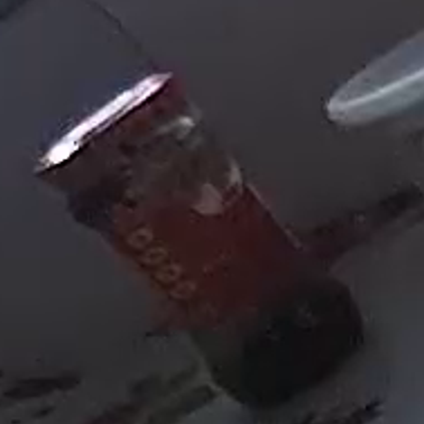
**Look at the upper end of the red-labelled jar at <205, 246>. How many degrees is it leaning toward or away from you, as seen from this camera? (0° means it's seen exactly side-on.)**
12 degrees toward me

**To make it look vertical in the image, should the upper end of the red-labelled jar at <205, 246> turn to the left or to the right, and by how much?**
Turn it 39 degrees to the right

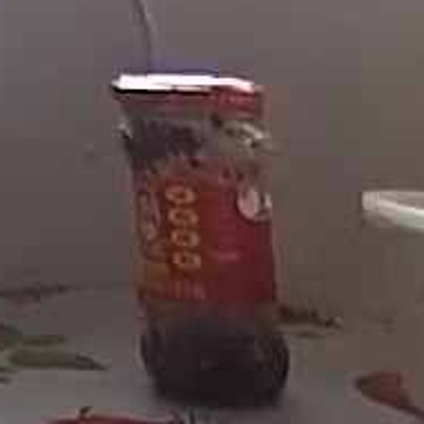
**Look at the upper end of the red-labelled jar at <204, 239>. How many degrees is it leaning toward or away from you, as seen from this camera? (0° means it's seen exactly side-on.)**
9 degrees toward me

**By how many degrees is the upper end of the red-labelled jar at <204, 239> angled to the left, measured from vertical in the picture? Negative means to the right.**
6

